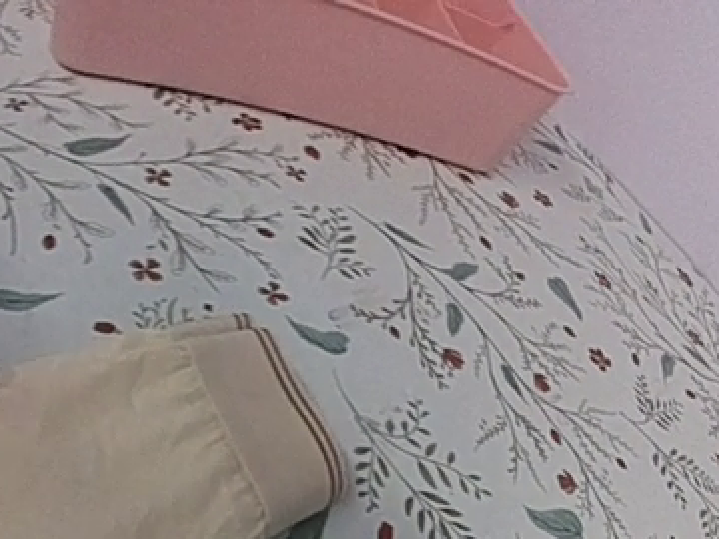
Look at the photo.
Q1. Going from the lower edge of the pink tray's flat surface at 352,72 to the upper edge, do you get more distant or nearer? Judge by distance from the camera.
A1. Nearer

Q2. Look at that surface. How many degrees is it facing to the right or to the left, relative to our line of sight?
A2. 7° right

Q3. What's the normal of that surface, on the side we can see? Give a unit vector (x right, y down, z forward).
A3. x=0.09, y=0.79, z=-0.60

